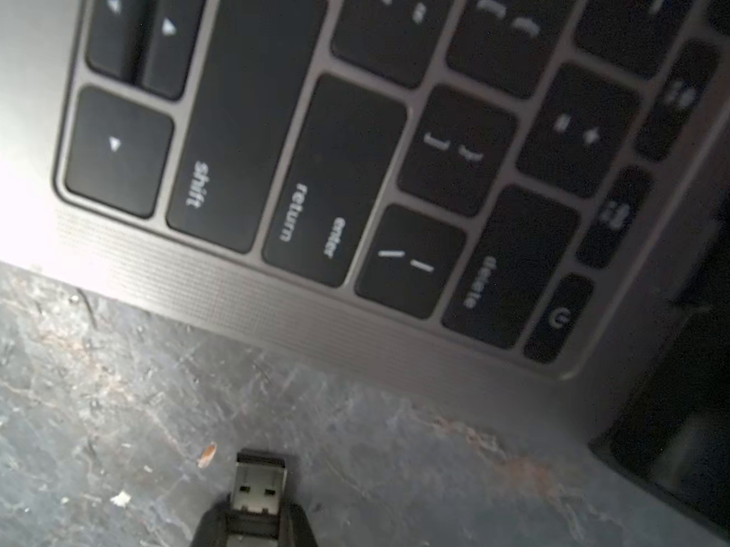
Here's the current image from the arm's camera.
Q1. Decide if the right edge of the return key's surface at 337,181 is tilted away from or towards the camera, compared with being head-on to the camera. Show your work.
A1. Normal (right, down, forward): [0.25, 0.18, -0.95]
Result: away

